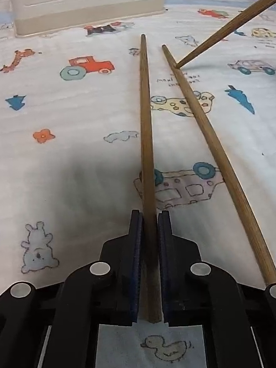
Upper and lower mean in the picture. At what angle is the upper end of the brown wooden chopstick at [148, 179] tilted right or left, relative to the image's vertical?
2° left.
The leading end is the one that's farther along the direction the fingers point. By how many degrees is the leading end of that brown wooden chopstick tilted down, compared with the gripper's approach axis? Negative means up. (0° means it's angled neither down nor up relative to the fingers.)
-38
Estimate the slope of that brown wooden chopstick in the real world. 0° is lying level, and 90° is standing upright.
1°.
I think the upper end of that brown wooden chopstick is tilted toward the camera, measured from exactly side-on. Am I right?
No.
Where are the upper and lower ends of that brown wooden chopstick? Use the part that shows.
[142, 34] and [154, 323]
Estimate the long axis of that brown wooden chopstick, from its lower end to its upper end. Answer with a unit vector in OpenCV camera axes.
(-0.01, -0.87, 0.49)
